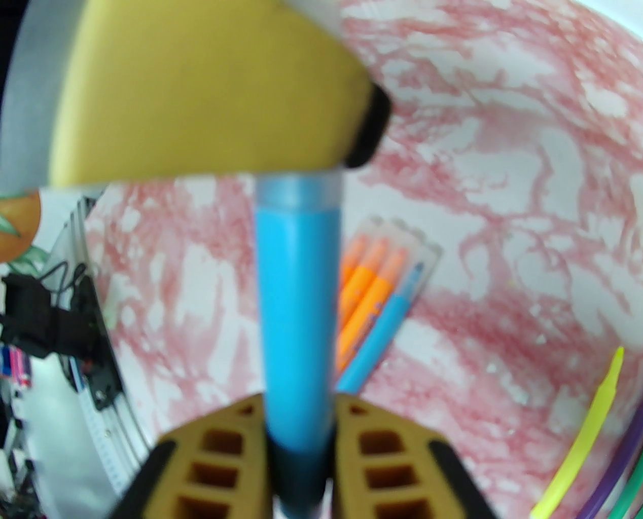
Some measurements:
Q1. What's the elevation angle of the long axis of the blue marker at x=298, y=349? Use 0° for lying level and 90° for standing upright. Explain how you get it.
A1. Ends: upper x=301, y=170; lower x=297, y=518
Axis, lower to upper (right, down, forward): (0.03, -0.96, -0.28)
Up: (-0.42, -0.30, -0.86)
Result: 31 degrees

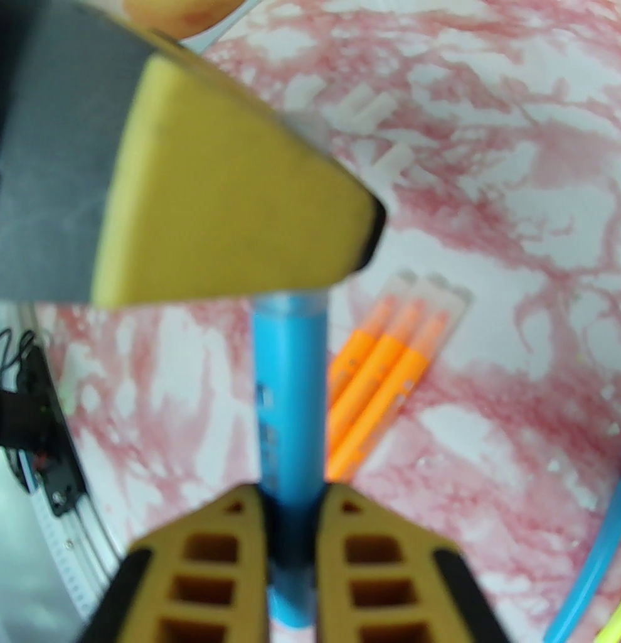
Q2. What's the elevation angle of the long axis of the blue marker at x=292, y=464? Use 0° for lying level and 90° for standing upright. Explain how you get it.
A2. Ends: lower x=292, y=628; upper x=293, y=291
Axis, upper to lower (right, down, forward): (-0.01, 0.99, 0.13)
Up: (-0.45, -0.26, -0.85)
Result: 22 degrees

